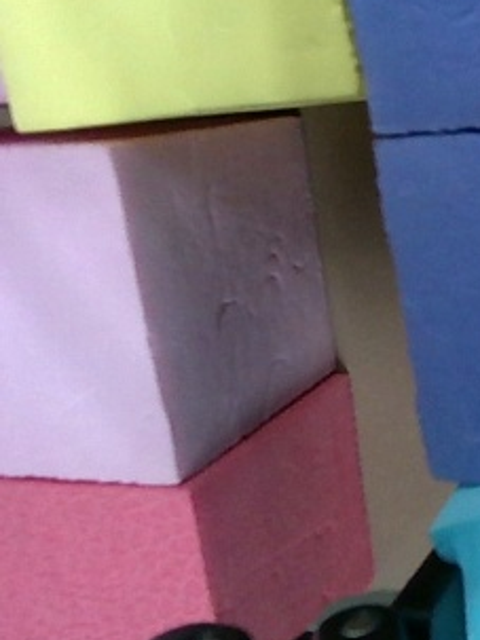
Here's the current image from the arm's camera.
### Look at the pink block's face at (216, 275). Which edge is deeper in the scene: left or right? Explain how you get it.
Normal (right, down, forward): (0.82, 0.01, -0.57)
Result: the right edge

